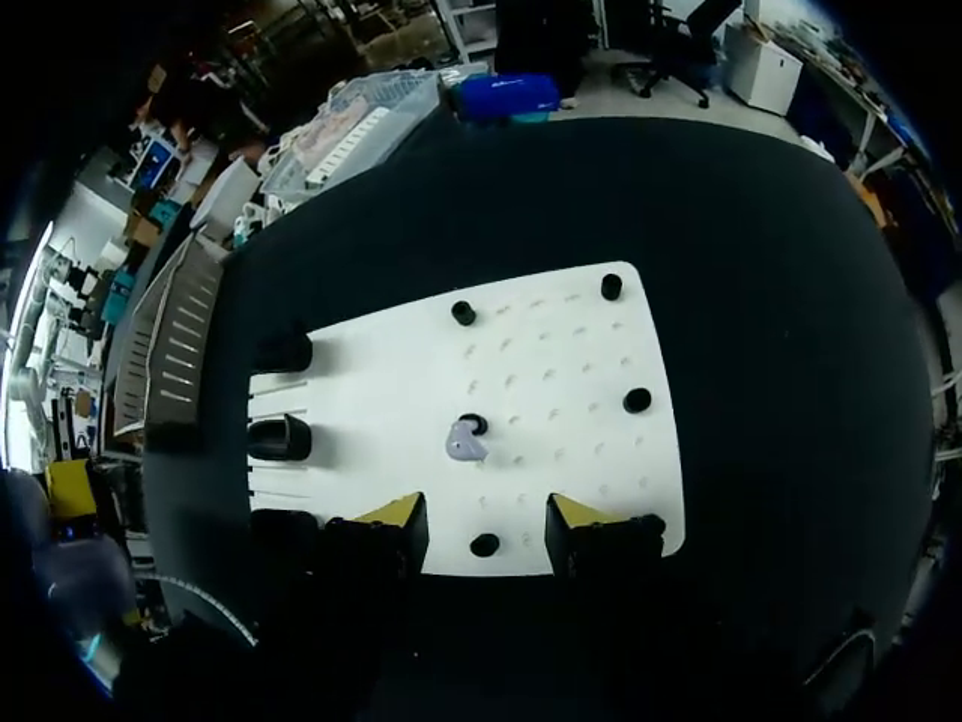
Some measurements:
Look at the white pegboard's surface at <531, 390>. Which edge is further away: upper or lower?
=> Upper.
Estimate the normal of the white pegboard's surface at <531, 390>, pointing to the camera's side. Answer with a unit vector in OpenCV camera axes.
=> (-0.27, -0.27, -0.92)
